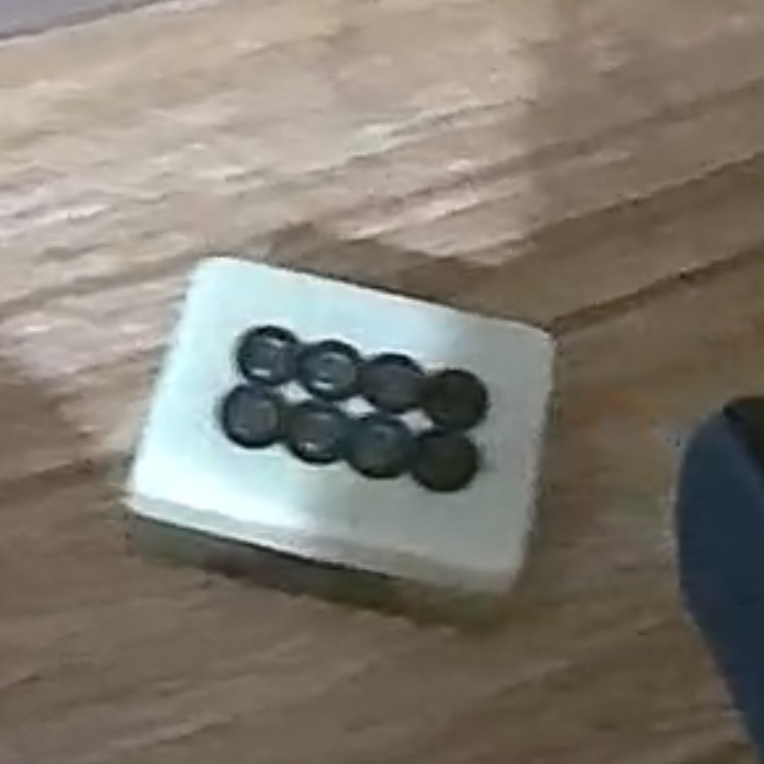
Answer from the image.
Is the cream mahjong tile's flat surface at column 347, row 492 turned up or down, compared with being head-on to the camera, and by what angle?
up by 23 degrees
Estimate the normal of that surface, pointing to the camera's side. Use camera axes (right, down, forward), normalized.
(0.08, -0.45, -0.89)
